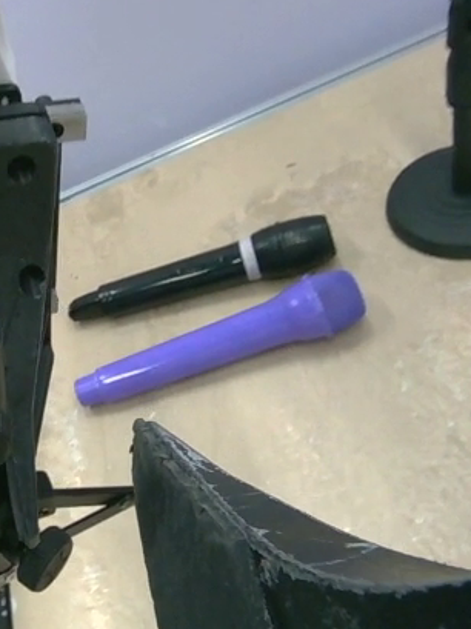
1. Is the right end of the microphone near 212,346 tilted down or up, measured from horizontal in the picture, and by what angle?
20 deg up
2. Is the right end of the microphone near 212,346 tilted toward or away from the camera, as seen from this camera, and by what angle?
8 deg toward
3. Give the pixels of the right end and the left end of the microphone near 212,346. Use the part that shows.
360,293 and 76,395
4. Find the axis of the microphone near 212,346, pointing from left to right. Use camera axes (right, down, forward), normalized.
[0.93, -0.36, -0.09]
